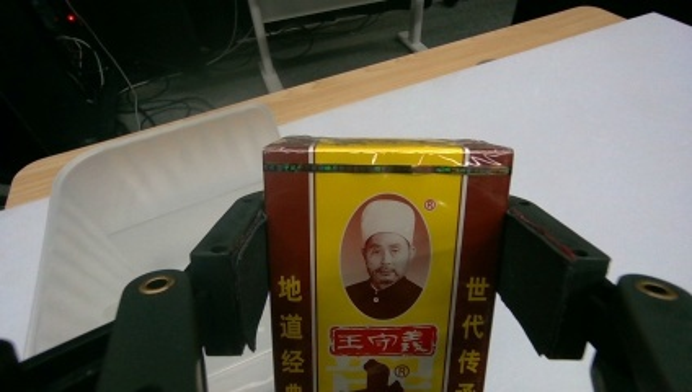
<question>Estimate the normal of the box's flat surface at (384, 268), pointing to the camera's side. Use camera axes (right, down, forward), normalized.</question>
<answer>(-0.01, 0.19, -0.98)</answer>
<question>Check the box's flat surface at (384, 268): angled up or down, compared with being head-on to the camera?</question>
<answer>down</answer>
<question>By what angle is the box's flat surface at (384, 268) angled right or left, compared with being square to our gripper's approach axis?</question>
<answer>0 degrees</answer>
